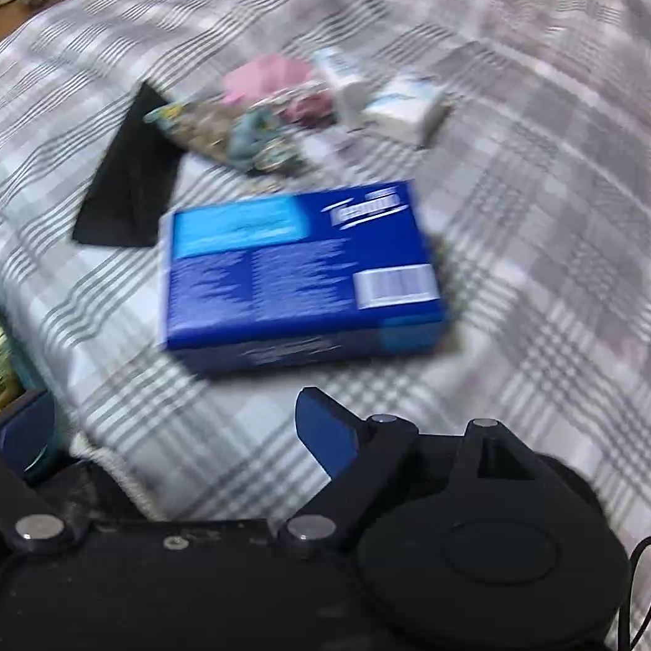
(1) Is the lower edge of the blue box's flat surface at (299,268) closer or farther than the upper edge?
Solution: closer
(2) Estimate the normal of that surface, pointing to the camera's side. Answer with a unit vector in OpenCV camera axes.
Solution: (-0.03, -0.39, -0.92)
